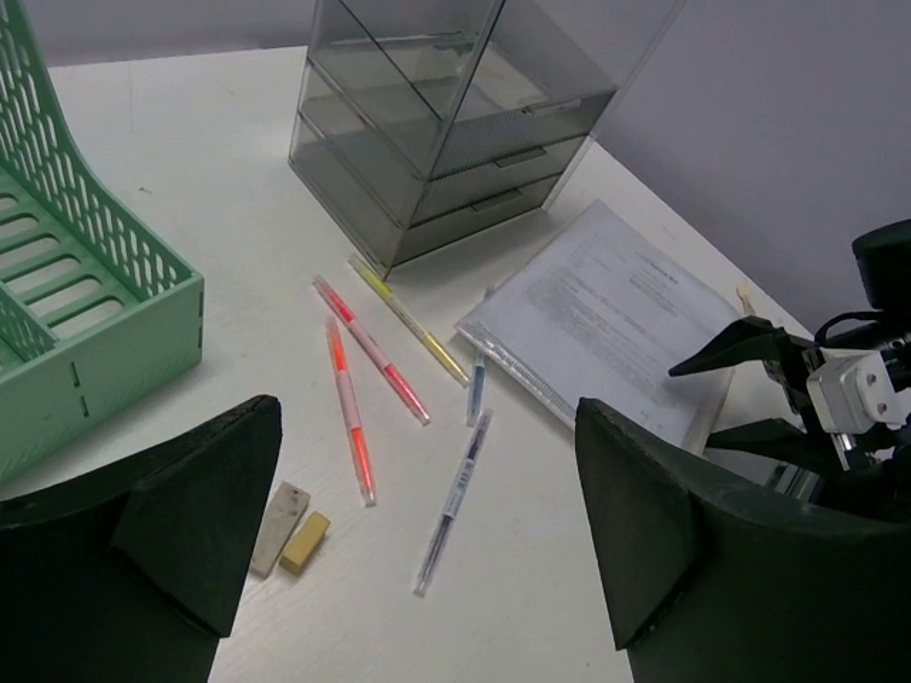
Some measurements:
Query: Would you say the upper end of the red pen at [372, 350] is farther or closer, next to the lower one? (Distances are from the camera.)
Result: farther
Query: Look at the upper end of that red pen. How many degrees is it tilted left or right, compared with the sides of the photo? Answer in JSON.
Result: {"direction": "left", "degrees": 38}
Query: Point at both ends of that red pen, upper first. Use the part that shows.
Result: [315, 277] and [428, 422]
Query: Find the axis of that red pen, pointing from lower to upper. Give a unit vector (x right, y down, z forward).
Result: (-0.62, -0.74, 0.27)
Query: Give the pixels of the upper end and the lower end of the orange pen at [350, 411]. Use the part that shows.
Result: [329, 318] and [371, 505]
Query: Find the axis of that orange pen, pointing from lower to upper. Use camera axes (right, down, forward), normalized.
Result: (-0.29, -0.82, 0.49)
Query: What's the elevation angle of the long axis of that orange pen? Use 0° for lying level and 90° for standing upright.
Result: 0 degrees
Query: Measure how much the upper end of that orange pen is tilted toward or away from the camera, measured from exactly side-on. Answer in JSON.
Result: {"direction": "away", "degrees": 26}
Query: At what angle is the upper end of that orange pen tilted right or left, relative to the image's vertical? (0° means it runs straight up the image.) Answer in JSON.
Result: {"direction": "left", "degrees": 13}
